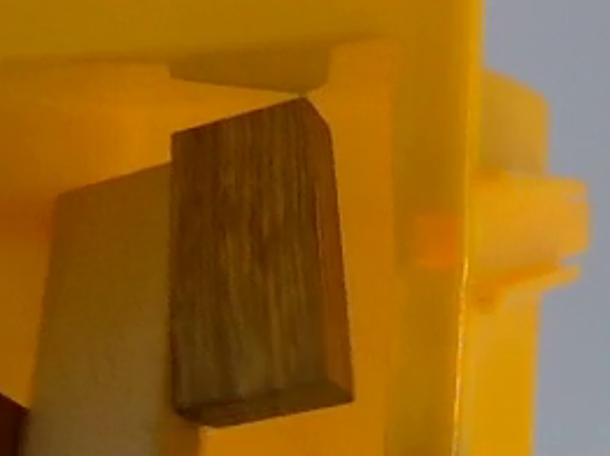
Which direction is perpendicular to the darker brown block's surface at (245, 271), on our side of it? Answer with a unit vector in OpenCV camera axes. x=-0.44, y=-0.21, z=-0.87
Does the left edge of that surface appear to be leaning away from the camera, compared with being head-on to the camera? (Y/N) Y
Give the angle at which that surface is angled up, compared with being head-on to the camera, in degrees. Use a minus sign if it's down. 11
